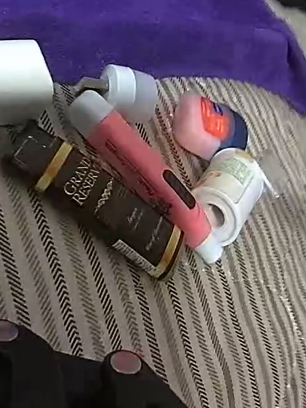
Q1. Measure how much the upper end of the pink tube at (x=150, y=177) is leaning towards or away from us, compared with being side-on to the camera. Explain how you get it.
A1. Ends: upper (x=72, y=103); lower (x=220, y=256)
Axis, lower to upper (right, down, forward): (-0.71, -0.69, -0.13)
Result: towards us by 5°

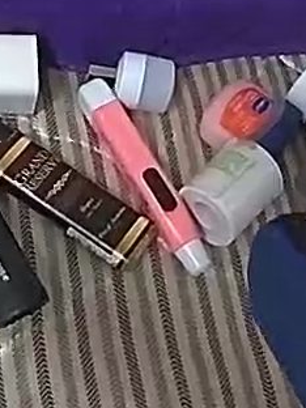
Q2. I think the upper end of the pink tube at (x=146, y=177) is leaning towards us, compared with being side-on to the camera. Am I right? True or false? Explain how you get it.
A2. Ends: upper (x=85, y=82); lower (x=205, y=272)
Axis, lower to upper (right, down, forward): (-0.52, -0.82, 0.24)
Result: false

